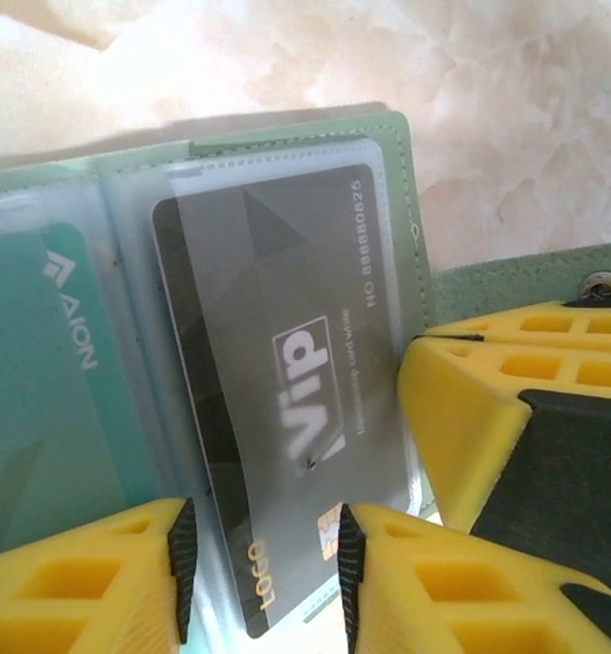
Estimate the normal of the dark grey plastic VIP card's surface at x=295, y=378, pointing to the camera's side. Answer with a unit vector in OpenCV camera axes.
x=0.67, y=0.07, z=-0.74

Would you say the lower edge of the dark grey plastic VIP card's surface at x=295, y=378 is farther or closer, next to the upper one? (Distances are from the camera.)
farther

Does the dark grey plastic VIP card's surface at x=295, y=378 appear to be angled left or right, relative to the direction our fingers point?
right

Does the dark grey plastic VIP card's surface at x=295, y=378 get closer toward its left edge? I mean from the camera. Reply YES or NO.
YES

